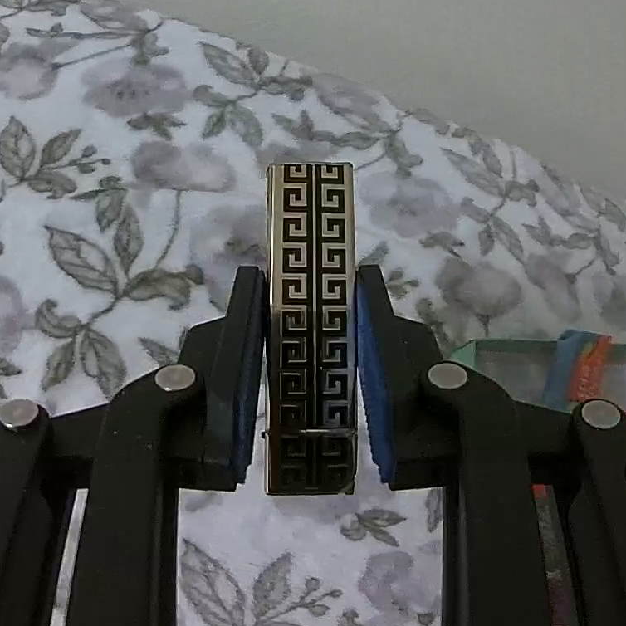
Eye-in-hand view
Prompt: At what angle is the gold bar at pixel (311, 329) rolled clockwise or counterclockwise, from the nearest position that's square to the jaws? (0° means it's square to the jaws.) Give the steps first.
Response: Ends: upper (316, 163); lower (306, 494)
Axis, lower to upper (right, down, forward): (0.03, -0.99, 0.10)
Fingers: (-0.03, -0.55, 0.83)
Result: Clockwise by 2°

